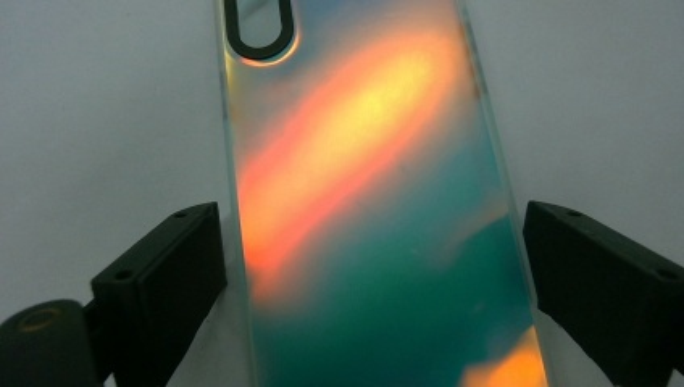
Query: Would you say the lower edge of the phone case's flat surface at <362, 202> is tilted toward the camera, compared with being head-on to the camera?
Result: Yes.
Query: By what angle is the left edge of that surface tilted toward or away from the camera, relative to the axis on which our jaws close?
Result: 1° away from the camera.
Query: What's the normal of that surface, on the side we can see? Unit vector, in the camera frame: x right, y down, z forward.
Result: [-0.02, -0.18, -0.98]
